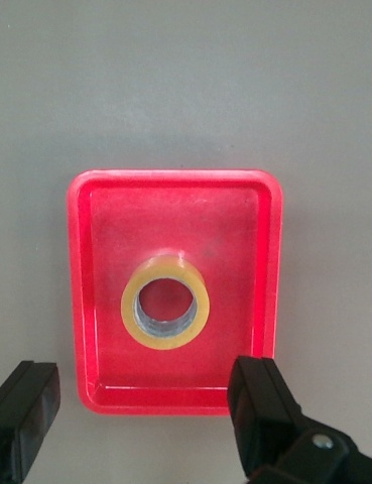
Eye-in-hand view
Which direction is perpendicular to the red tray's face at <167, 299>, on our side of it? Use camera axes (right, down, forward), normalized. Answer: [0.01, 0.20, -0.98]
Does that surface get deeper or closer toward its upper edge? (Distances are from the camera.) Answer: Closer
